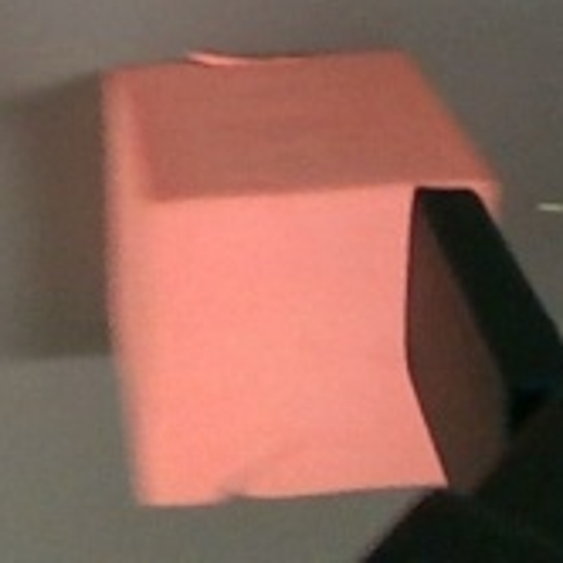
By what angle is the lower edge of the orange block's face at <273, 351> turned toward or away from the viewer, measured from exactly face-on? 34° away
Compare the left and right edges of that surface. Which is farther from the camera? Right
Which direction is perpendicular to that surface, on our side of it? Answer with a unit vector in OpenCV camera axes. [0.16, 0.52, -0.84]
